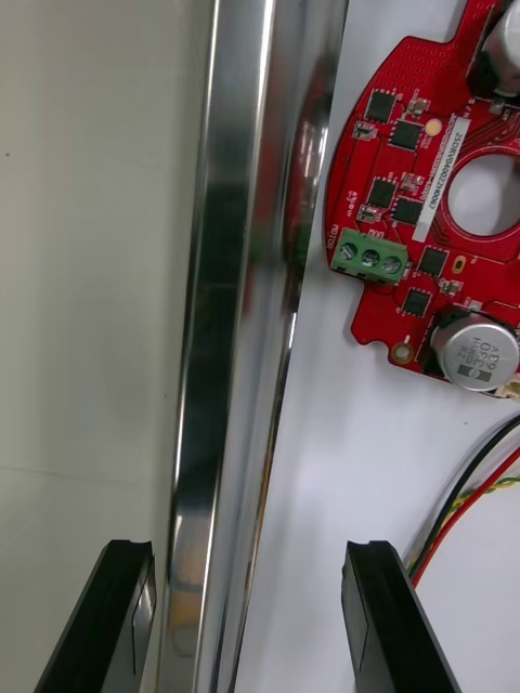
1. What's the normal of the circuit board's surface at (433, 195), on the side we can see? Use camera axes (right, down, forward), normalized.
[-0.17, 0.25, -0.95]
